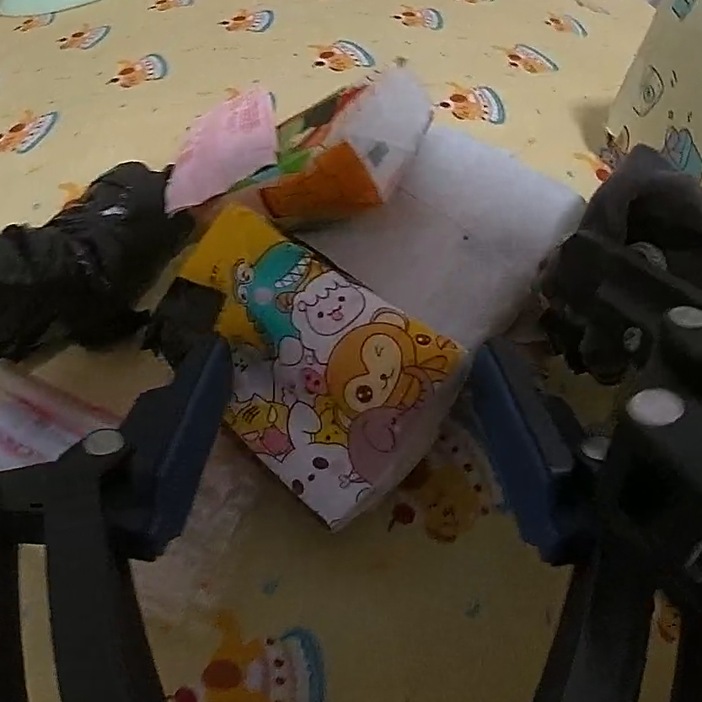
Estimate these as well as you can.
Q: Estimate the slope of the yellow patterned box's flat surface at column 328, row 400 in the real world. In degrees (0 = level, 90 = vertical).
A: 38°
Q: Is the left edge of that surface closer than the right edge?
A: no
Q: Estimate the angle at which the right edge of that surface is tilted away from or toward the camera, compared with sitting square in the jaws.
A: 24° toward the camera
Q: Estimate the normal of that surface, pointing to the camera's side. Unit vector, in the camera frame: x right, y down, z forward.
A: (-0.39, -0.03, -0.92)
